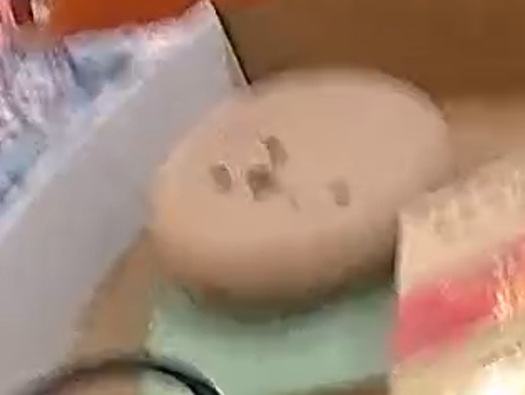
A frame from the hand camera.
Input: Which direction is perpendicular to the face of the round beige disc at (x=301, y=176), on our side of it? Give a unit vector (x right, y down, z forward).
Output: x=-0.25, y=-0.74, z=-0.62
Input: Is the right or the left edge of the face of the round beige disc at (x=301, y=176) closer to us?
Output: Right
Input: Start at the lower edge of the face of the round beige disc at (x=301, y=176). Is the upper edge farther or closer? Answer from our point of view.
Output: Farther
